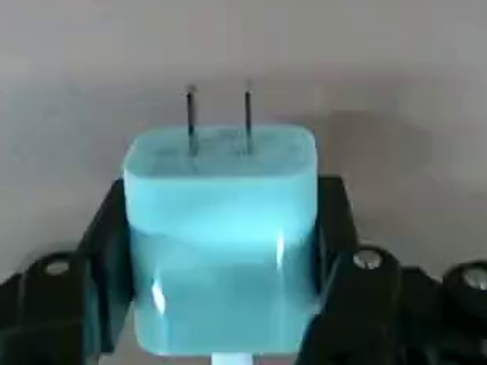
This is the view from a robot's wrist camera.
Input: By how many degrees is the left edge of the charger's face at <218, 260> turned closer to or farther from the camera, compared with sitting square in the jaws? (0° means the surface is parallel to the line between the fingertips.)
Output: Closer by 2°
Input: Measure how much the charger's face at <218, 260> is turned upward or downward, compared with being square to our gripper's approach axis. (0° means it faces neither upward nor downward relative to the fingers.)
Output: 0°
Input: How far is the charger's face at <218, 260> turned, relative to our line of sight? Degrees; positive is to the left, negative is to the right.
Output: 2
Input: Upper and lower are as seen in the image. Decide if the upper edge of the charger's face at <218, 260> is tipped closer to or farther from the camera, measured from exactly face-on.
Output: Closer
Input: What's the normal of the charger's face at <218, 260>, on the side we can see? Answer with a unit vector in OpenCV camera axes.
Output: (0.00, 0.42, -0.91)
